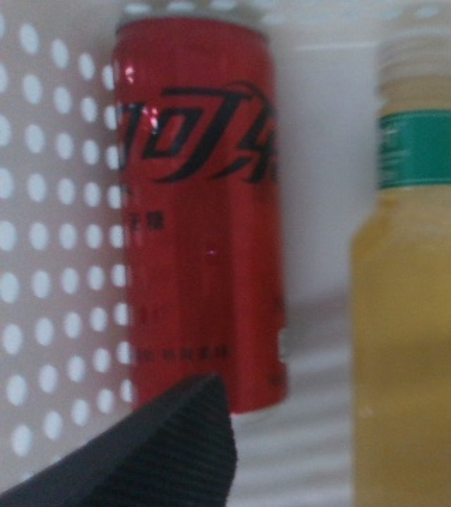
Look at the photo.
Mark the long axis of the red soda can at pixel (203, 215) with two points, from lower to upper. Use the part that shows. (213, 417) and (192, 2)
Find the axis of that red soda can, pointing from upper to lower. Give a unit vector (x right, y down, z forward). (0.04, 1.00, 0.00)
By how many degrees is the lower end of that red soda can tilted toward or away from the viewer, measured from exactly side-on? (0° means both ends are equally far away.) Toward by 3 degrees.
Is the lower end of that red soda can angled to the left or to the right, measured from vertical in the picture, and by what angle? Right by 3 degrees.
